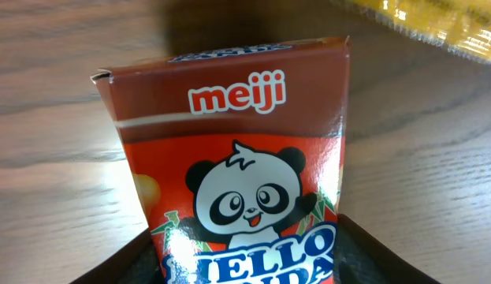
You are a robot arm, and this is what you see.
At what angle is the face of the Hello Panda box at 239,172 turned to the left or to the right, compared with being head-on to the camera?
right by 3 degrees
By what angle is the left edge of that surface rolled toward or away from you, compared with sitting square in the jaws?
toward by 6 degrees
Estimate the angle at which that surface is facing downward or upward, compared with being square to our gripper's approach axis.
up by 9 degrees
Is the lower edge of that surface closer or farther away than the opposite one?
farther away
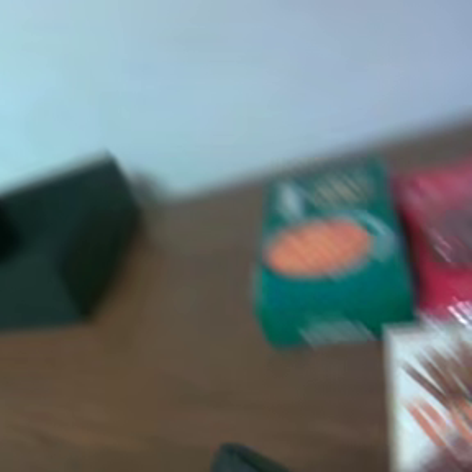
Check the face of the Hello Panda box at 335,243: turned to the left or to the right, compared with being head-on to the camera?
left
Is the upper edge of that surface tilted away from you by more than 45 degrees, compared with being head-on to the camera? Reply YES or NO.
YES
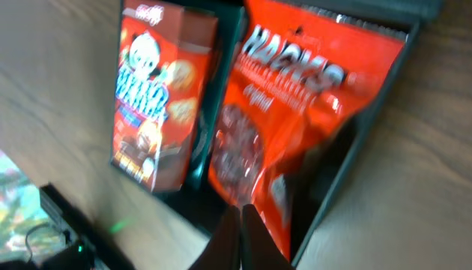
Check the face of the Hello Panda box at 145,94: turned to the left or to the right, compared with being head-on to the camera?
left
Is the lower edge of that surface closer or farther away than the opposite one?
farther away
